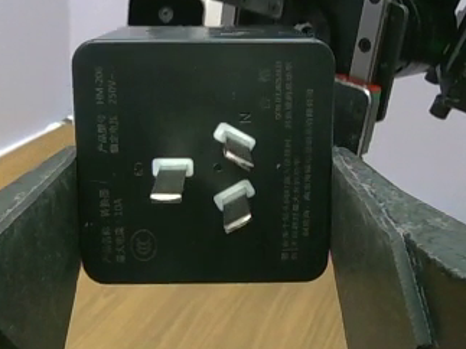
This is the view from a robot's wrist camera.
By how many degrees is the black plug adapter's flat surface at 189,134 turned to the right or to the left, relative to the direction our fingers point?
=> 0 degrees
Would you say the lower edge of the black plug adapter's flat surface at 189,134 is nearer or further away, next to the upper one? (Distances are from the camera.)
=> further away
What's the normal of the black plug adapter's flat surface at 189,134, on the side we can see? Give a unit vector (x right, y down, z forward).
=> x=0.00, y=0.24, z=-0.97
